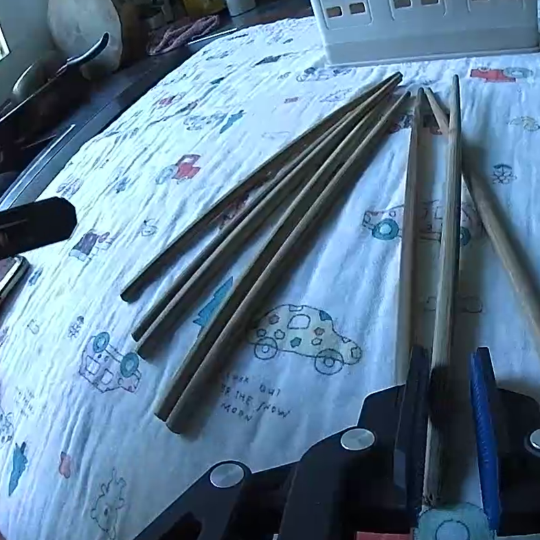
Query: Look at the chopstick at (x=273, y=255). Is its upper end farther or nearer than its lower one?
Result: farther
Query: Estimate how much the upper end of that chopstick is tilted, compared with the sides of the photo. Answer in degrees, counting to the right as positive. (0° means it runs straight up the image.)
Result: 35
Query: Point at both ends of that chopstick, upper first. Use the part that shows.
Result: (x=400, y=93) and (x=167, y=427)
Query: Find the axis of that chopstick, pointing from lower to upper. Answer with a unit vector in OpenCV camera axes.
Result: x=0.52, y=-0.74, z=0.42
